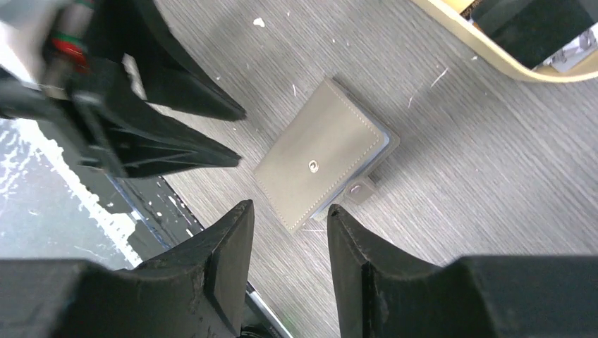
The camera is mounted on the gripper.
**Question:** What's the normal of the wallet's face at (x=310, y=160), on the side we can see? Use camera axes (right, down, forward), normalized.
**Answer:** [-0.64, -0.17, -0.75]

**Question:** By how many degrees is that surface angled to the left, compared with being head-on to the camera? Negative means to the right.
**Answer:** 39

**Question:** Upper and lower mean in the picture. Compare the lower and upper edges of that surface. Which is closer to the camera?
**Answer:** The lower edge

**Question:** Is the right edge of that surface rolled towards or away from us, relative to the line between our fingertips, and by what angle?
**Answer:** Towards us by 41 degrees

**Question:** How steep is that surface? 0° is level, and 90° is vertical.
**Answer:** 31 degrees

